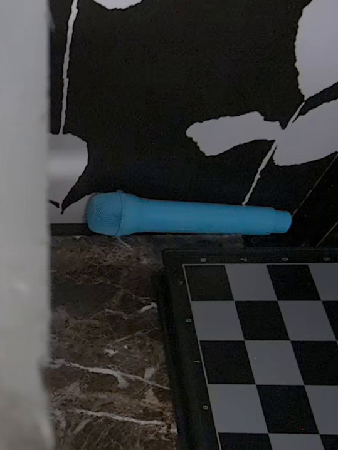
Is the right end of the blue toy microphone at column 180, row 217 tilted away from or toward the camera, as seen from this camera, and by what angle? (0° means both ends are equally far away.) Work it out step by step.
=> Ends: right column 291, row 223; left column 86, row 213
Axis, left to right (right, down, forward): (0.91, 0.07, 0.42)
Result: Away by 27°
